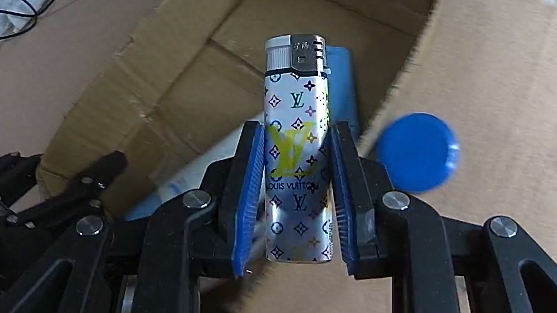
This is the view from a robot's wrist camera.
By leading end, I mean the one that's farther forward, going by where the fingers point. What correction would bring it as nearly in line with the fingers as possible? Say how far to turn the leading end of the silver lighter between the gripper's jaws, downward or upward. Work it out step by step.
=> Ends: upper (297, 34); lower (297, 262)
Axis, lower to upper (right, down, forward): [0.01, -1.00, -0.03]
Fingers: [0.04, -0.55, 0.83]
Result: turn it down by 58°
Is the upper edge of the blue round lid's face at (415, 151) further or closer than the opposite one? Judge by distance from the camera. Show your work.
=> Normal (right, down, forward): [-0.23, -0.21, -0.95]
Result: further
